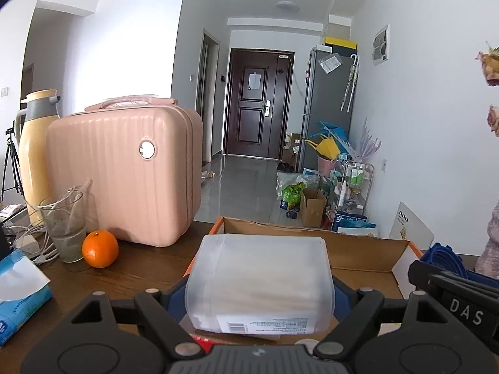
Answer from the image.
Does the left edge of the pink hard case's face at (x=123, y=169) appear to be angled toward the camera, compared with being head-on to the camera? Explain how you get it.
Normal (right, down, forward): (-0.09, 0.33, -0.94)
Result: No
